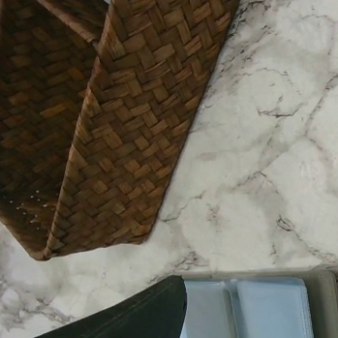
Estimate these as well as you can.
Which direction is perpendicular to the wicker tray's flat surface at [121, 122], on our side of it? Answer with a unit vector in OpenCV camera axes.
x=0.55, y=0.55, z=-0.63
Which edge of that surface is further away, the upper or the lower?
The lower edge
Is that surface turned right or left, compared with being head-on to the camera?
Right
